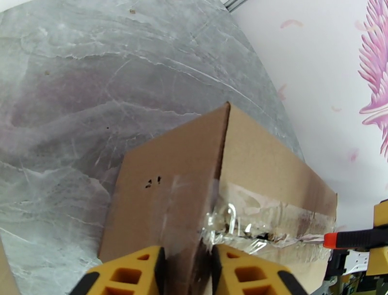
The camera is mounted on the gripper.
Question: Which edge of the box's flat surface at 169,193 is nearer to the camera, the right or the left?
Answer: right

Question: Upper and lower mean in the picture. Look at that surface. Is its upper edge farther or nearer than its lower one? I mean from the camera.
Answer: farther

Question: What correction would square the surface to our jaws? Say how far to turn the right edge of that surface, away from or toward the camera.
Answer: turn it away from the camera by 52°

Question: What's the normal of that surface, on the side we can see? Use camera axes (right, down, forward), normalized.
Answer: [-0.77, -0.38, -0.51]

